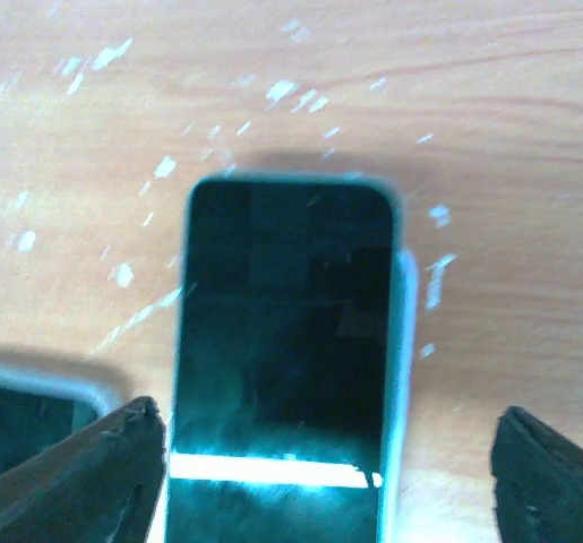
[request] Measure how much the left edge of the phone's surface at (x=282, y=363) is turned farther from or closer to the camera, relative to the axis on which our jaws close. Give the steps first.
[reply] Normal (right, down, forward): [-0.21, -0.06, -0.98]
Line between the fingertips: [1.00, -0.01, -0.10]
Result: 7 deg farther.
